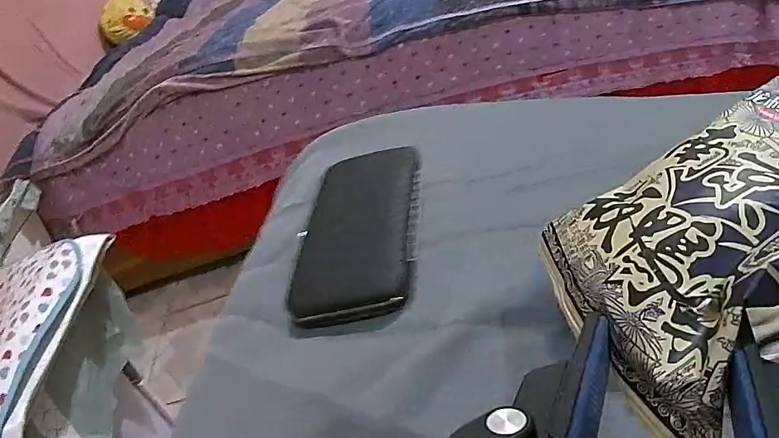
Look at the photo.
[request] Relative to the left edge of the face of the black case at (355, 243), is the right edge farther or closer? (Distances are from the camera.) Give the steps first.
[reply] Normal (right, down, forward): x=-0.31, y=-0.76, z=-0.57
Result: closer
